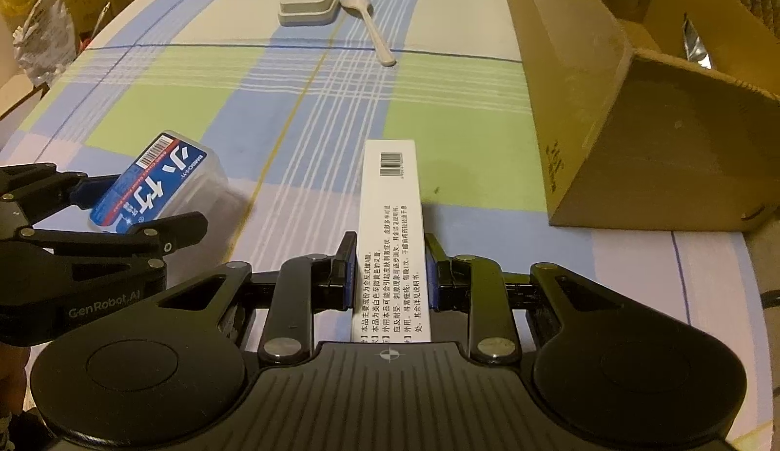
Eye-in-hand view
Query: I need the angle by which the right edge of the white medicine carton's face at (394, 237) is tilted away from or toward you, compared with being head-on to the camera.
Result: Toward me by 2 degrees
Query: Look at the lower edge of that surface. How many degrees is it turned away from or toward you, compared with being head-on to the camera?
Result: Toward me by 37 degrees
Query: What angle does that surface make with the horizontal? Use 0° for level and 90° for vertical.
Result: 10 degrees
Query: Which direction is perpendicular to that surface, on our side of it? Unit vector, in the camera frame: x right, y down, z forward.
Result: [-0.03, -0.63, -0.78]
